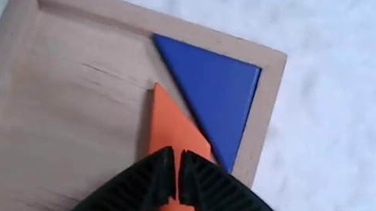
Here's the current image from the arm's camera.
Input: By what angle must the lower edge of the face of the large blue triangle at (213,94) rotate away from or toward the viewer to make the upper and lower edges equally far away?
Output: turn it 14 degrees away from the viewer
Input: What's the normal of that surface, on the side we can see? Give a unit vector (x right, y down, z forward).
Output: [0.02, -0.21, -0.98]
